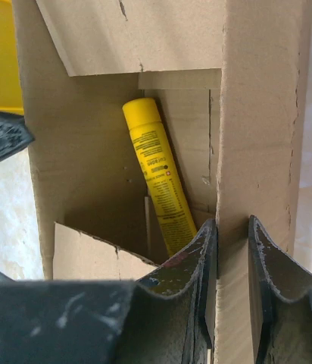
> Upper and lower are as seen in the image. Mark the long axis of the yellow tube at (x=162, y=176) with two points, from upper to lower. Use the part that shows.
(x=137, y=99) and (x=185, y=250)
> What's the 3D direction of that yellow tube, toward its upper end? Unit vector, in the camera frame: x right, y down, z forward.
[-0.30, -0.95, 0.04]
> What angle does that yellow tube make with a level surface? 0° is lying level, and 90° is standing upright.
2 deg
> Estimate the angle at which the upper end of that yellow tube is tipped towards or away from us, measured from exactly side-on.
away from us by 3 deg
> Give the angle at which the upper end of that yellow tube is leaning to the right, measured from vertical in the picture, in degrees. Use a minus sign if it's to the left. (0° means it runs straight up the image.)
-18
